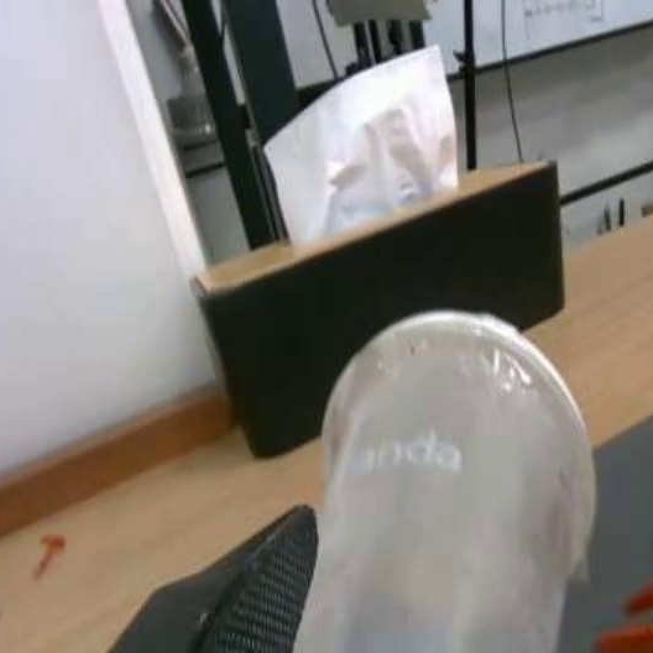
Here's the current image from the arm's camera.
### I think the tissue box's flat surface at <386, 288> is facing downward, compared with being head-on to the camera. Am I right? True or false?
true

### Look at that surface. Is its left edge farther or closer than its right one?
closer

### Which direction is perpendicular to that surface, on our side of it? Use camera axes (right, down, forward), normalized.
(0.29, 0.25, -0.92)

